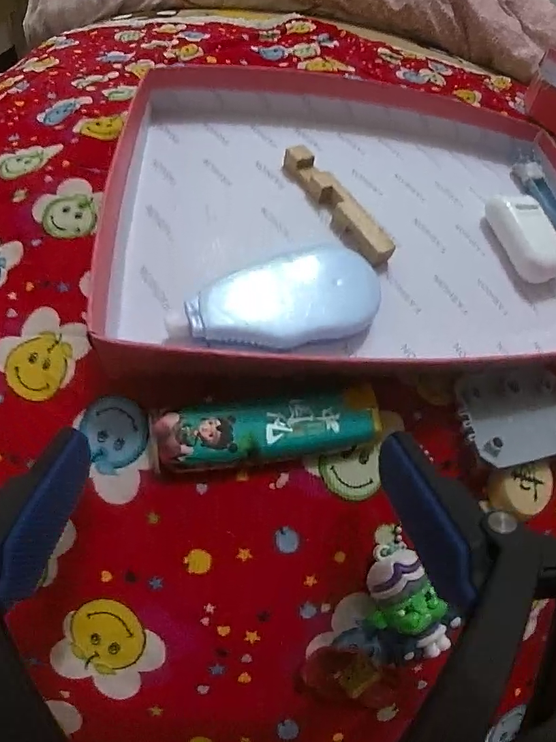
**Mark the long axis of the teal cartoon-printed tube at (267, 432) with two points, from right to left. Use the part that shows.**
(379, 415) and (153, 443)

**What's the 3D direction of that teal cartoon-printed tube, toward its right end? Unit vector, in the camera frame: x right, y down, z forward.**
x=0.97, y=-0.10, z=0.21

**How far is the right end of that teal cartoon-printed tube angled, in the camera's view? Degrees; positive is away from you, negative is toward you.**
11

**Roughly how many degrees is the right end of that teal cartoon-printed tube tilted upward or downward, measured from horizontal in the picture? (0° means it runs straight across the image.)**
7° up

